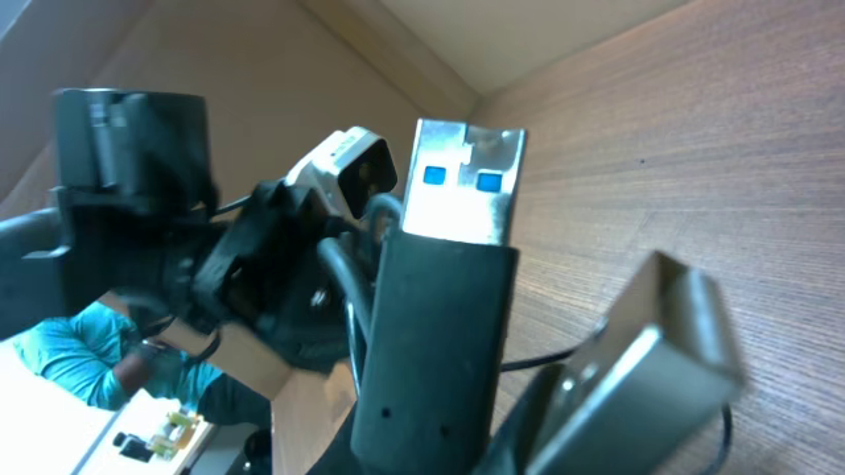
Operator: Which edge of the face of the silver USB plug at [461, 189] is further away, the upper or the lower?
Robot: the upper edge
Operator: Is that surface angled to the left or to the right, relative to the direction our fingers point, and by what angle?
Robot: to the left by 9°
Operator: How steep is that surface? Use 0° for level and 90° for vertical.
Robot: 58°
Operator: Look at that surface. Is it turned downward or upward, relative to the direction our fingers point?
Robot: upward
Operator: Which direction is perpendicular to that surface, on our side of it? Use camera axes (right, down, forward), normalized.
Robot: [-0.12, -0.20, -0.97]
